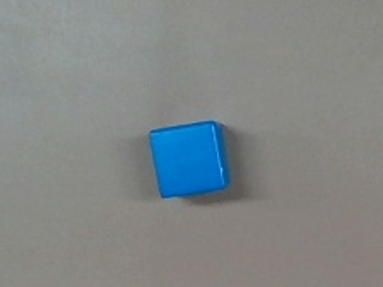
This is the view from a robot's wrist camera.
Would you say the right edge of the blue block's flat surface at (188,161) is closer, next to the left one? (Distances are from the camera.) yep
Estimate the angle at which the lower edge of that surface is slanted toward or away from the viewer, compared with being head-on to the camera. away by 3 degrees
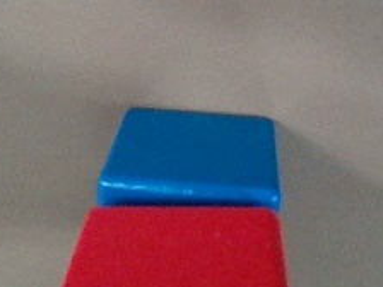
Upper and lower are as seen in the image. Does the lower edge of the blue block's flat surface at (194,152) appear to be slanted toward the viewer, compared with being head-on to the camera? yep
